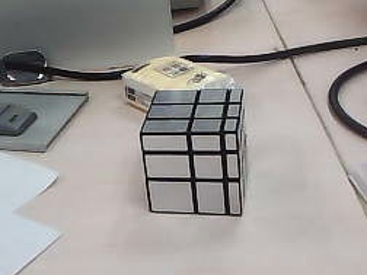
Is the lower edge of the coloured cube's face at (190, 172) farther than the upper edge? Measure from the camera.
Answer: yes
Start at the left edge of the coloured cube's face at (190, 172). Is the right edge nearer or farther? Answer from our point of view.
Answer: nearer
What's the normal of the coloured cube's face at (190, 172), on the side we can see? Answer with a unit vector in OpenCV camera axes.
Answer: [-0.13, 0.52, -0.84]
